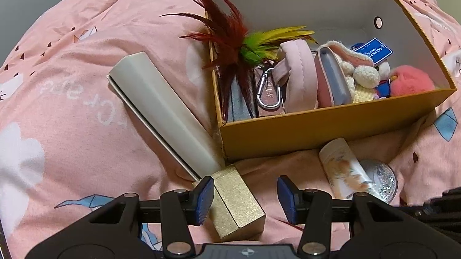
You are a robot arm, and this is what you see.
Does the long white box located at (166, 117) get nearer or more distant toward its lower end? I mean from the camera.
more distant
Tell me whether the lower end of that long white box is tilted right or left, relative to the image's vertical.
right
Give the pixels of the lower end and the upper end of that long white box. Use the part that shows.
(215, 173) and (121, 59)
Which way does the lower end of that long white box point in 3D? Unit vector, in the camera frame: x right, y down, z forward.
x=0.56, y=0.74, z=0.38
